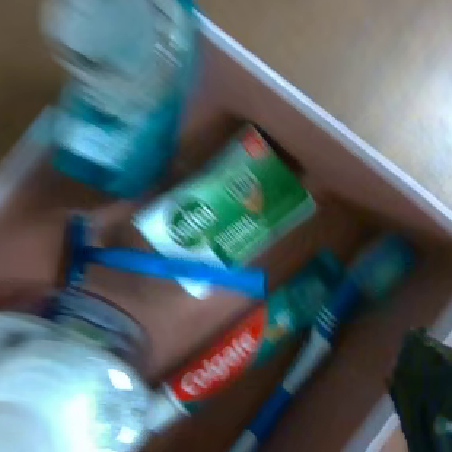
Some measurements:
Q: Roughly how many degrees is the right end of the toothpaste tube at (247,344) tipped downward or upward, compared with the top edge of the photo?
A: Upward by 38°.
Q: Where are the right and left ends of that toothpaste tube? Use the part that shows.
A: (343,267) and (146,423)
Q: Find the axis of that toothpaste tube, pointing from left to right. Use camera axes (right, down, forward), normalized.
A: (0.79, -0.59, 0.19)
